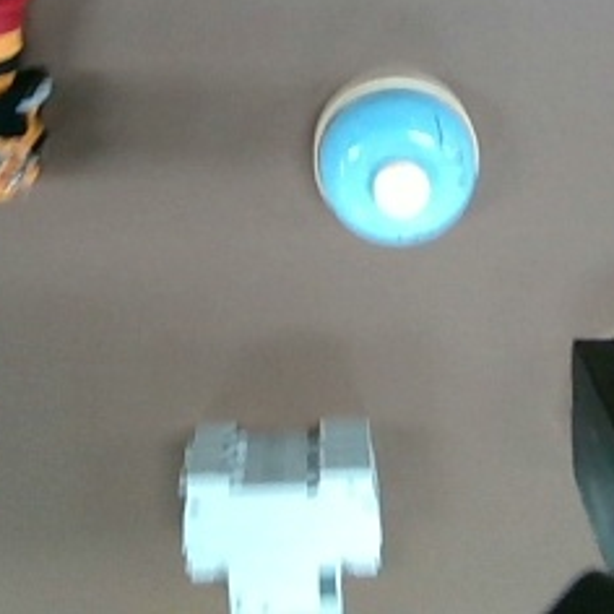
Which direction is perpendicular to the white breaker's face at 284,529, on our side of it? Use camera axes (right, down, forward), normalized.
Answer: (-0.02, 0.46, -0.89)
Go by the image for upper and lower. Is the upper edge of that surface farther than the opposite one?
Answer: no
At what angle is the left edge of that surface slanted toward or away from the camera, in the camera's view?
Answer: 2° away
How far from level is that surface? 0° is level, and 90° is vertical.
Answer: 1°
